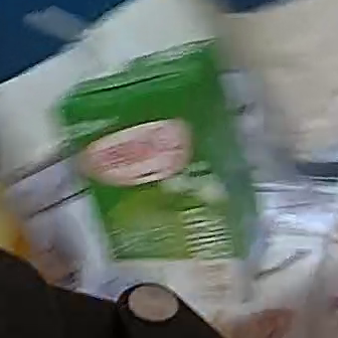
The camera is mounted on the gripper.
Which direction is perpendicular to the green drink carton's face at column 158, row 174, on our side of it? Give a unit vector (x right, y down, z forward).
[-0.30, 0.54, -0.78]
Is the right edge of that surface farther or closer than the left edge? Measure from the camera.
Closer.
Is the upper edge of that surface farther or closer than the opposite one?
Closer.
